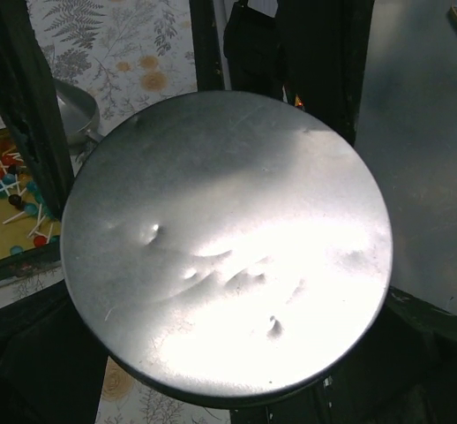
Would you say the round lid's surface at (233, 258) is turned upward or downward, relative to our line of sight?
Up.
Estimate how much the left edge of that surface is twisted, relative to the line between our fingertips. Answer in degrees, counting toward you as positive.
1
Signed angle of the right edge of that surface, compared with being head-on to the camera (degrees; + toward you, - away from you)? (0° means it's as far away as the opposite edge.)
-2
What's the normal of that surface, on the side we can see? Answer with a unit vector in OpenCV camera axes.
(0.02, -0.41, -0.91)
